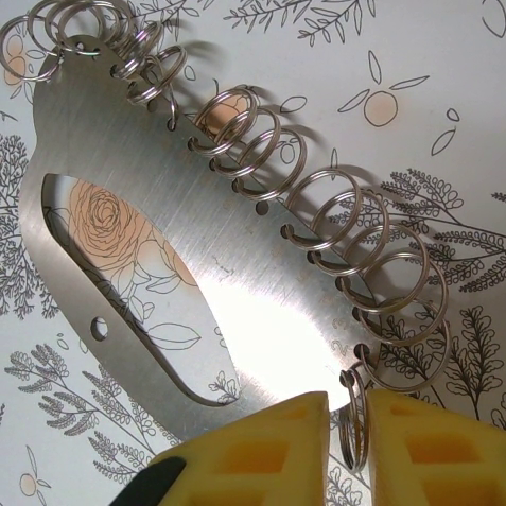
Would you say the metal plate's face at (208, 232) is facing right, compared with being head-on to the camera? No
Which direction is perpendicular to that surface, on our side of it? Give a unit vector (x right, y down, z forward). x=-0.56, y=0.02, z=-0.83
